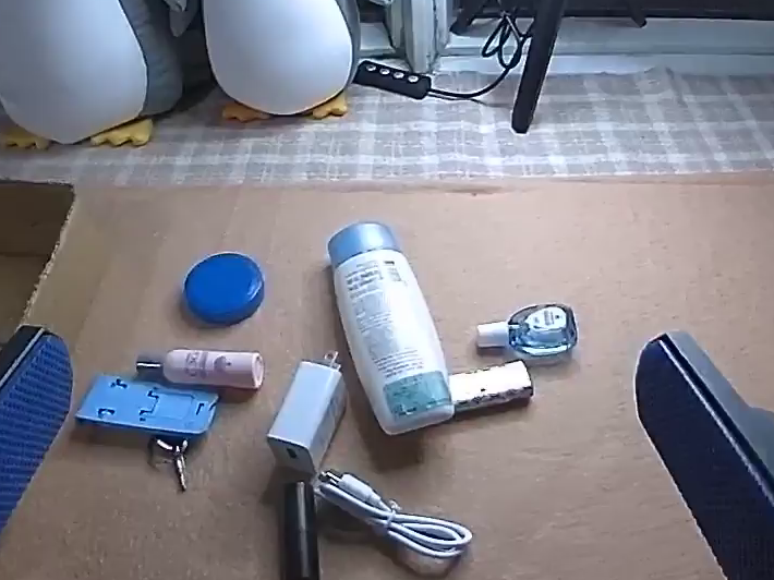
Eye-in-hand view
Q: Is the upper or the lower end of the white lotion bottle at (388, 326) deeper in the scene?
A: Upper
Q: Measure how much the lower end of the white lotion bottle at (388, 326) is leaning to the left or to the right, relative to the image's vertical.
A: 20° right
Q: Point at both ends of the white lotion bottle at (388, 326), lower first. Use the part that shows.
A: (424, 427) and (351, 225)
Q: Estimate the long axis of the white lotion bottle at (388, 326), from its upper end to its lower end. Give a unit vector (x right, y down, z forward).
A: [0.27, 0.72, -0.64]
